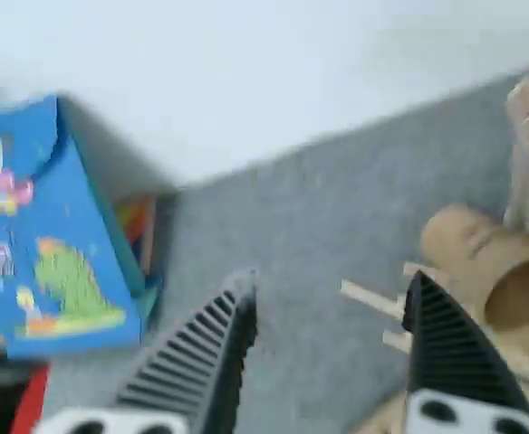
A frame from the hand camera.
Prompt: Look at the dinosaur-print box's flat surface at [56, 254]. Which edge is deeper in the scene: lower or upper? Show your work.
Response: Normal (right, down, forward): x=-0.18, y=0.24, z=-0.95
Result: Lower

